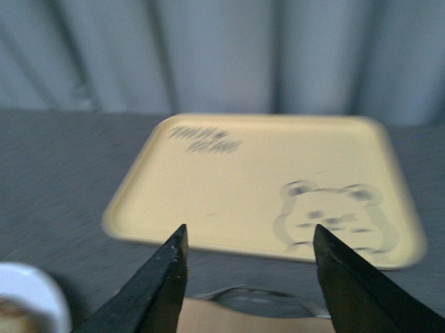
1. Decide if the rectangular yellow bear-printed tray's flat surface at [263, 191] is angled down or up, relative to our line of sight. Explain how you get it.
Normal (right, down, forward): x=-0.13, y=-0.74, z=-0.66
Result: up
